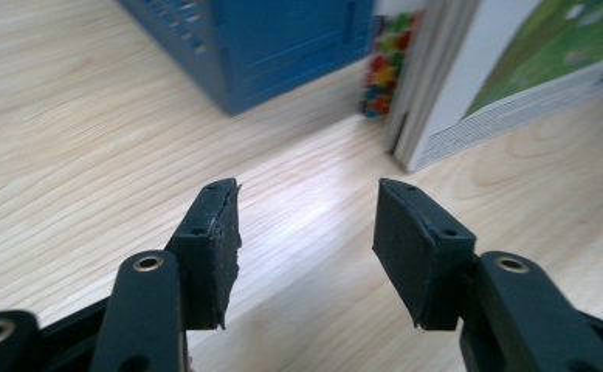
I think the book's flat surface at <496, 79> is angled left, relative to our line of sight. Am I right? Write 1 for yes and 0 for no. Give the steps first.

Normal (right, down, forward): [0.47, 0.68, -0.57]
Result: 0

